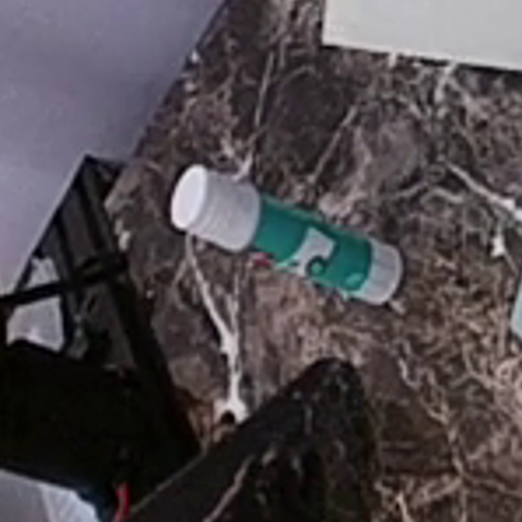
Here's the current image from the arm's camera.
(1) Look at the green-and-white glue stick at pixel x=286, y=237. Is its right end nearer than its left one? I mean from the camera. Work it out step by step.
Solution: Ends: right x=400, y=282; left x=174, y=189
Axis, left to right (right, down, forward): x=0.81, y=0.30, z=0.50
Result: no
